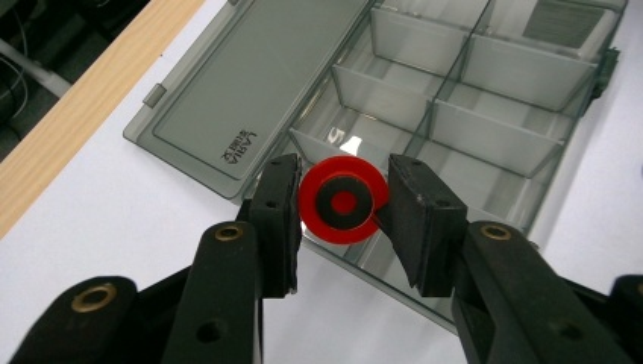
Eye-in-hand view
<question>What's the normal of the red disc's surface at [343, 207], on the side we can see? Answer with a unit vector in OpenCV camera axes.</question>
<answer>[0.01, -0.08, -1.00]</answer>
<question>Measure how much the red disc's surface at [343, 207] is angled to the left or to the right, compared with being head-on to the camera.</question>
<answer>4° to the right</answer>
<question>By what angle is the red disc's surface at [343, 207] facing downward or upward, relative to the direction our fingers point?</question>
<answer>22° upward</answer>
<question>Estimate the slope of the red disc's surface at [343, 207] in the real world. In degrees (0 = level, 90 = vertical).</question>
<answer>21°</answer>
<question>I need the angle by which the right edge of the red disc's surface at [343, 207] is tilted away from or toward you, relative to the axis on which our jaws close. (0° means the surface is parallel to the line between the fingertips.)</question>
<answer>0°</answer>
